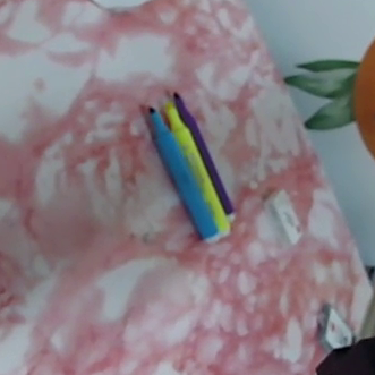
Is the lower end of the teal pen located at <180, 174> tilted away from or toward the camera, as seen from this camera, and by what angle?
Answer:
away by 4 degrees
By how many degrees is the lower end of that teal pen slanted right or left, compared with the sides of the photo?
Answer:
right by 25 degrees
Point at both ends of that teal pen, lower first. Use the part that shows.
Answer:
<212, 240> and <149, 108>
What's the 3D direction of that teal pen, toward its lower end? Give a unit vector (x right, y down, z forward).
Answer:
[0.43, 0.90, 0.10]
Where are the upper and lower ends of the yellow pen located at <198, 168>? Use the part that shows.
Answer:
<167, 103> and <229, 233>
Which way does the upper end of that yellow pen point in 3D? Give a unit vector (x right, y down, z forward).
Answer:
[-0.43, -0.90, -0.06]
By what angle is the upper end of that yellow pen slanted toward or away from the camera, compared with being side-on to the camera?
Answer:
toward by 2 degrees
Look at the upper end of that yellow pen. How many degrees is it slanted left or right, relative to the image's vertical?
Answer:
left by 25 degrees
